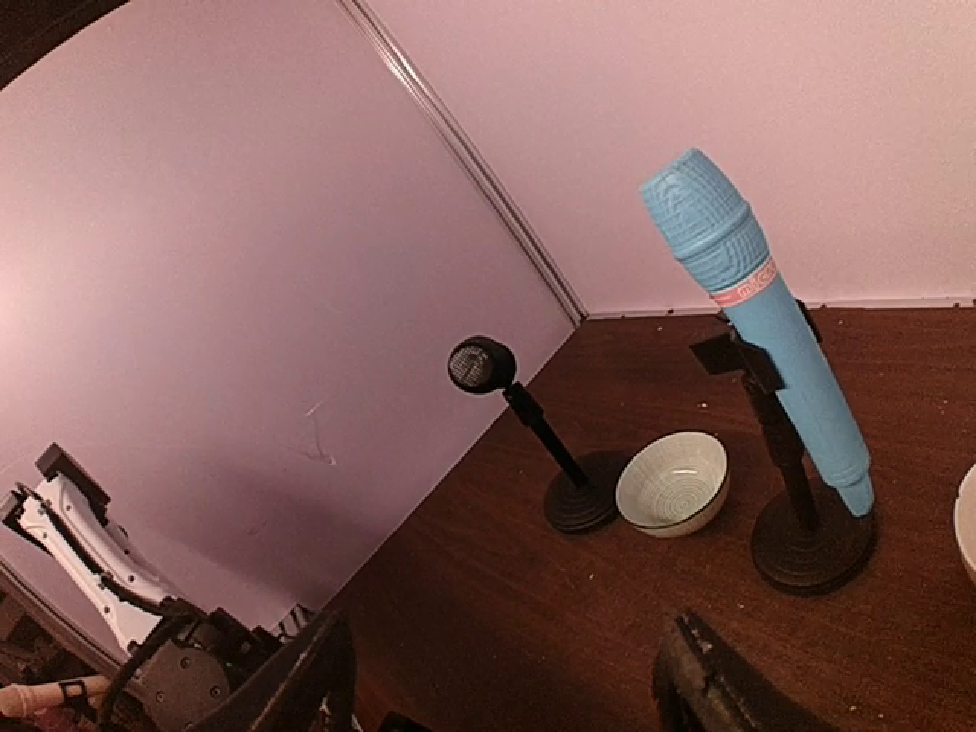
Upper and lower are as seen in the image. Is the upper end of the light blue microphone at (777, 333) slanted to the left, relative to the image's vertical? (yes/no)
Yes
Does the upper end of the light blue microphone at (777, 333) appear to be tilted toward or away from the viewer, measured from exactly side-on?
Toward the viewer
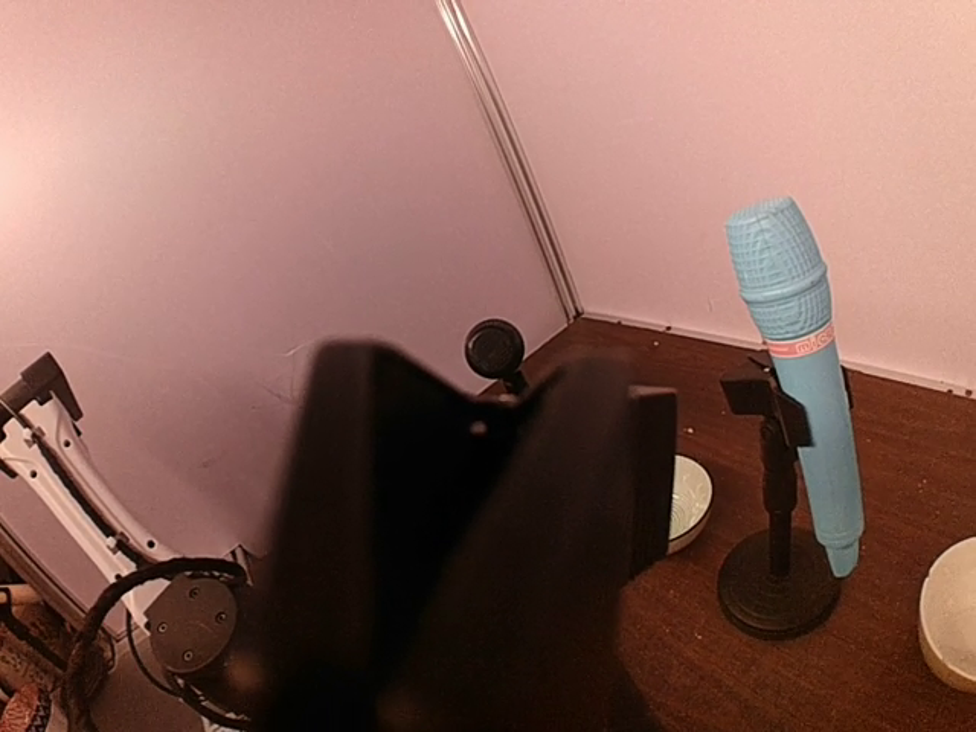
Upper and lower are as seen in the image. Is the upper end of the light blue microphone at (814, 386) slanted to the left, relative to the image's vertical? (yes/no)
Yes
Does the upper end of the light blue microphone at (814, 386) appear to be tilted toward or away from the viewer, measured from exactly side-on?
Toward the viewer
